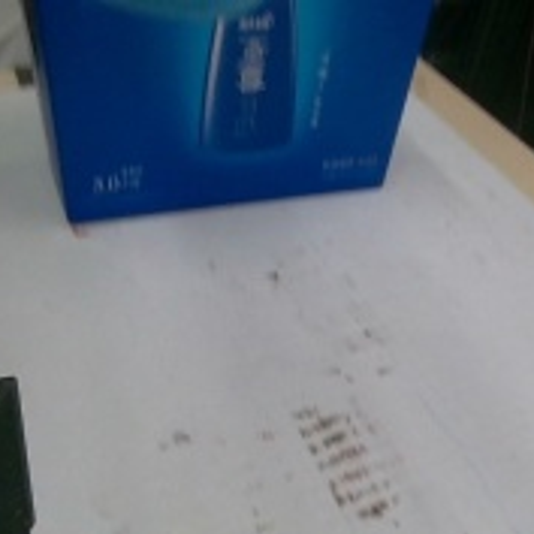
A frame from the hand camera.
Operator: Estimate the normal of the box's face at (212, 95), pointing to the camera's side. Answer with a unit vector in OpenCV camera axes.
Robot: [0.34, 0.61, -0.72]
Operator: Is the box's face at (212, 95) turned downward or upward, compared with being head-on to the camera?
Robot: Downward.
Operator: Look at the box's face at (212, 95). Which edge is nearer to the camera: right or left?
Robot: The left edge.
